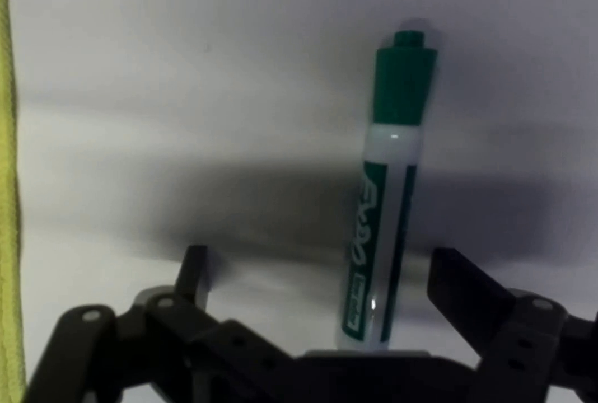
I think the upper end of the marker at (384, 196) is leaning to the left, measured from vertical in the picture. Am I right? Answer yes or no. no
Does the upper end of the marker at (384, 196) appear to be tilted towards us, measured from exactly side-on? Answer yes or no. yes
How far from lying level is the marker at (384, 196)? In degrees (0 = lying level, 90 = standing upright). 1 deg
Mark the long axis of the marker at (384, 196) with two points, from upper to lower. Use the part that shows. (411, 31) and (360, 354)
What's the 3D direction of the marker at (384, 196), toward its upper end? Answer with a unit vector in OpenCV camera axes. x=0.10, y=-0.97, z=-0.23
